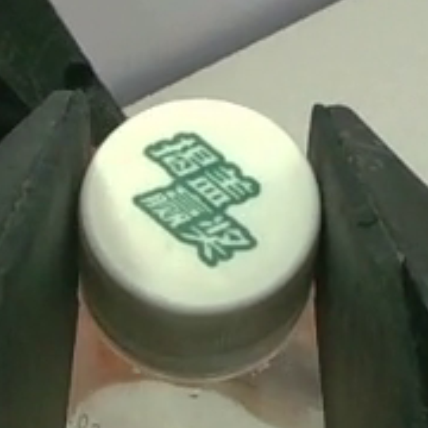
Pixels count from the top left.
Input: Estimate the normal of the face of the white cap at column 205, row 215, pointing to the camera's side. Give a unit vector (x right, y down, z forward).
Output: (-0.01, -0.48, -0.88)
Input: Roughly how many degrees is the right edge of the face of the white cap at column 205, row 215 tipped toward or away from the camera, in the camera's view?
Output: toward by 1 deg
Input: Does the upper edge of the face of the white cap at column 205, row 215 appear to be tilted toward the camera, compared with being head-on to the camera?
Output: no
